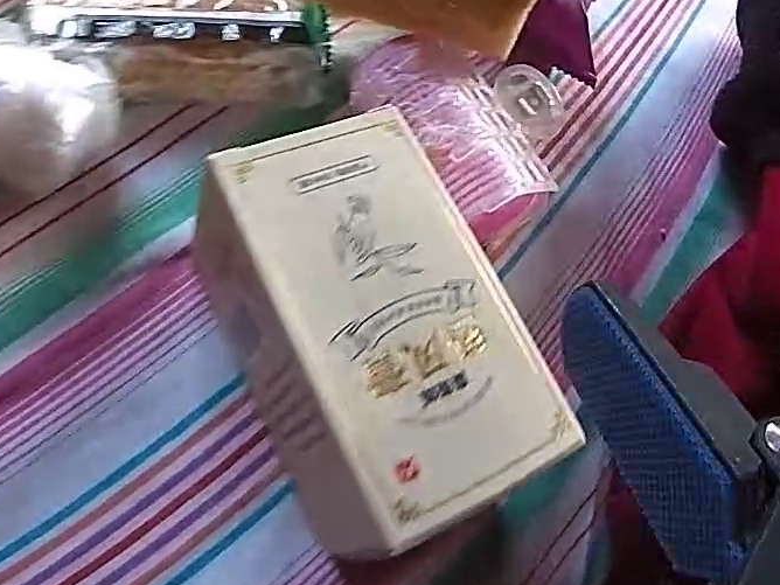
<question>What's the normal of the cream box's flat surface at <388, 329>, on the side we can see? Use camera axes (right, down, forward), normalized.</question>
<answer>x=0.29, y=-0.34, z=-0.89</answer>
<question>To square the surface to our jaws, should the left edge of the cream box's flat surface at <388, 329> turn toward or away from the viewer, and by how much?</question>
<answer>turn it 7° away from the viewer</answer>
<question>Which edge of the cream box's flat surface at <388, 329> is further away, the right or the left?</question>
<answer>right</answer>
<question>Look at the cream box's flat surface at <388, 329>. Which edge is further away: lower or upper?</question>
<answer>upper</answer>
